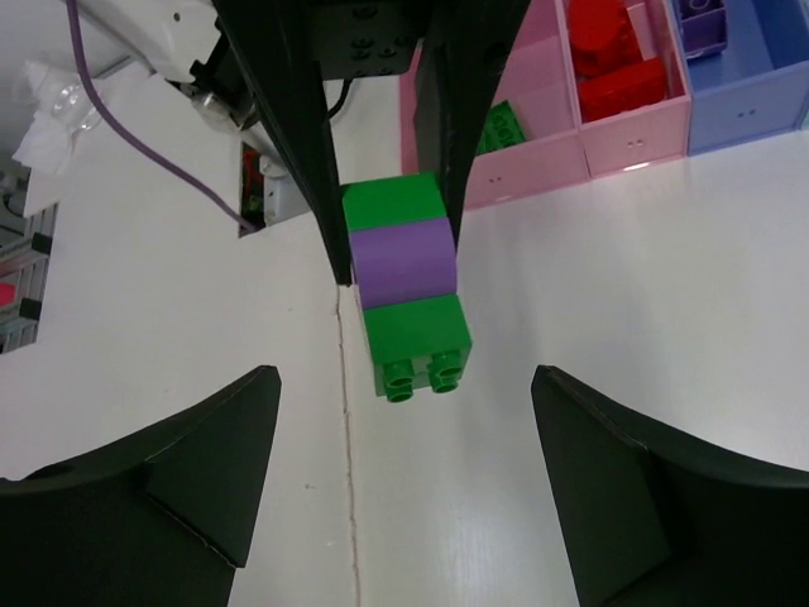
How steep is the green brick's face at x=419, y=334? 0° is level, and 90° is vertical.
28 deg
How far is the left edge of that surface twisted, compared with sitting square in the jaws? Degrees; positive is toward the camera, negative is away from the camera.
1
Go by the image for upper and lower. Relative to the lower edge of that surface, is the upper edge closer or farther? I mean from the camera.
Farther
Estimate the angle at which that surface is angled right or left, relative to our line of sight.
Right by 2 deg
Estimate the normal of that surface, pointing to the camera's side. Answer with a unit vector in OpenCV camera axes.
(0.01, -0.46, -0.89)
